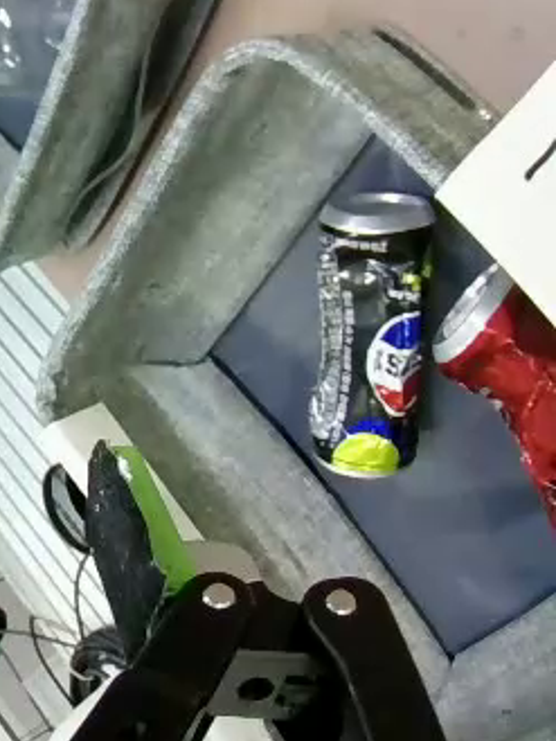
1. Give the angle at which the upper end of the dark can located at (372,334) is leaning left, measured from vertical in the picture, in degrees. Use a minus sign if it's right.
-3
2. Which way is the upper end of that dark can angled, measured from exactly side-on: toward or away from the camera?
toward the camera
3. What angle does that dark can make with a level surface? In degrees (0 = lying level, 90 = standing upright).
2°
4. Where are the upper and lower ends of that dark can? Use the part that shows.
(375,192) and (358,475)
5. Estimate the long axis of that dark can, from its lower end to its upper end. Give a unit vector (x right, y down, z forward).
(0.04, -0.94, -0.34)
